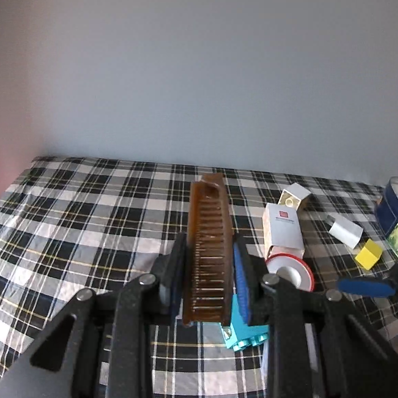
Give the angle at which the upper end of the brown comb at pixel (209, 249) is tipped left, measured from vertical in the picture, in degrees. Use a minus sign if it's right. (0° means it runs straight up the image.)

0

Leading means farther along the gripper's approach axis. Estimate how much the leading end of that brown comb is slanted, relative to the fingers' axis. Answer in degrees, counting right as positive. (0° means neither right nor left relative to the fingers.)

1

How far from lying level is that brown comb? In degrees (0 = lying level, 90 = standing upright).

13°.

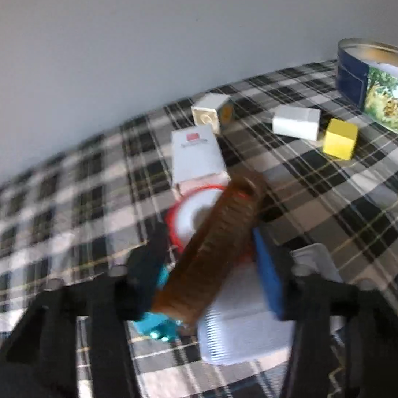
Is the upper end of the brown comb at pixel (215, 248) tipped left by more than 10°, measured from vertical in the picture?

No.

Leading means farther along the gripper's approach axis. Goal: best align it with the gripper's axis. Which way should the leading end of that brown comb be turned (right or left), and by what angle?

Turn it 32° left.

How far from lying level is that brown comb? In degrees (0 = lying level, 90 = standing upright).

3°.

